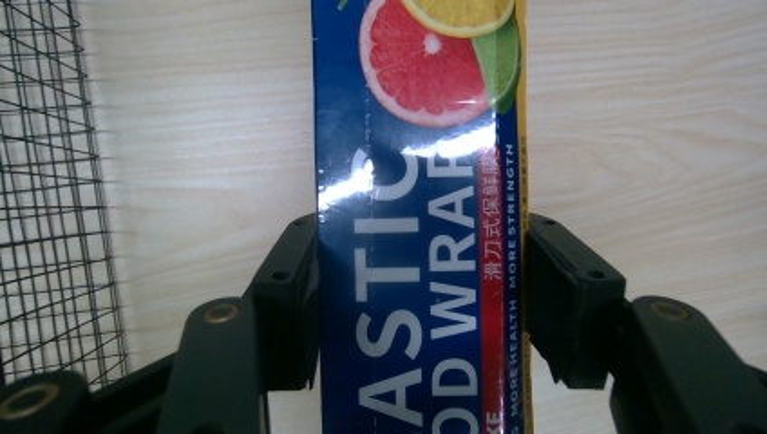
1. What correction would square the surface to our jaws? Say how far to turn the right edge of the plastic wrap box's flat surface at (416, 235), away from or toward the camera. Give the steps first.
Normal (right, down, forward): (-0.02, -0.02, -1.00)
Line between the fingertips: (1.00, 0.00, 0.00)
Result: turn it 1 degree away from the camera
